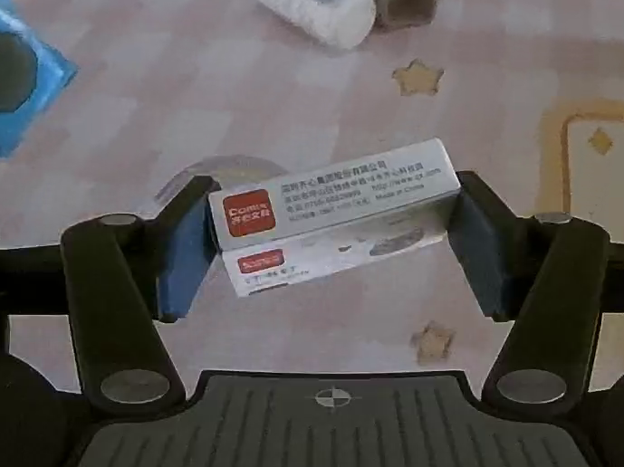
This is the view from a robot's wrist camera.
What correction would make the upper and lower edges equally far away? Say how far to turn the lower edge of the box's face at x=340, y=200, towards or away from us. Turn it away from us by 32°.
